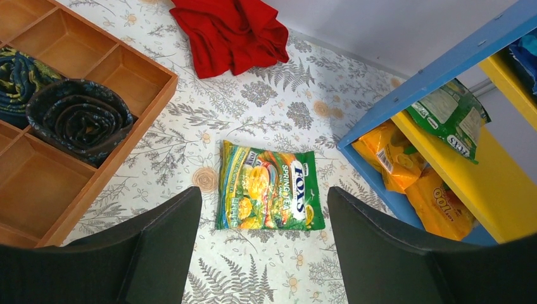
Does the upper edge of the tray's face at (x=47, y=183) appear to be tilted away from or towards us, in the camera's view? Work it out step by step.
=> Normal (right, down, forward): (0.41, -0.38, -0.83)
Result: Away.
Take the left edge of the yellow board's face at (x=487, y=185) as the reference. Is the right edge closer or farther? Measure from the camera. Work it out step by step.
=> Normal (right, down, forward): (0.40, -0.38, -0.83)
Result: Farther.
